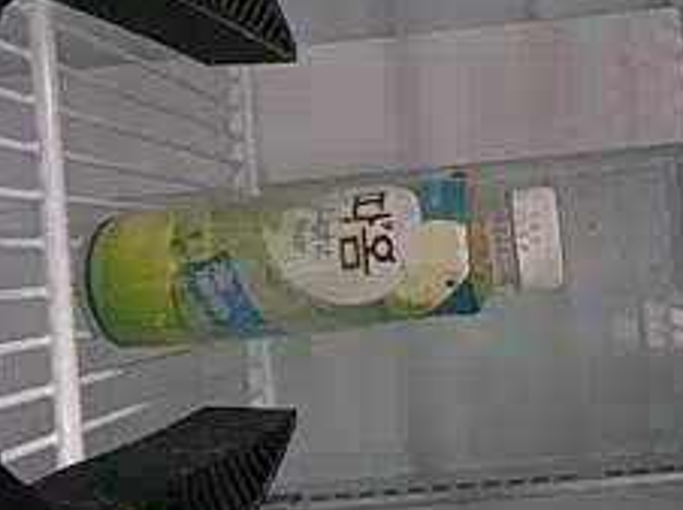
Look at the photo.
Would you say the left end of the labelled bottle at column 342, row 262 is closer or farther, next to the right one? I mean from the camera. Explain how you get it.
Ends: left column 80, row 282; right column 561, row 244
Axis, right to left (right, down, forward): x=-0.97, y=0.08, z=0.25
Result: Farther
